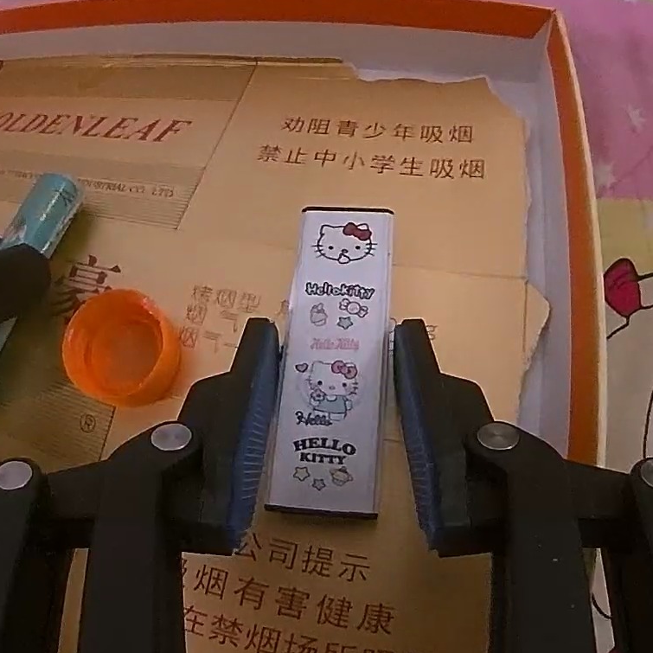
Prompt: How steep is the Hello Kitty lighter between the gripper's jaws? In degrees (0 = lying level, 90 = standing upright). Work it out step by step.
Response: Ends: lower x=317, y=516; upper x=345, y=204
Axis, upper to lower (right, down, forward): x=-0.09, y=0.93, z=-0.37
Up: x=-0.09, y=-0.40, z=-0.91
Result: 1 degree.

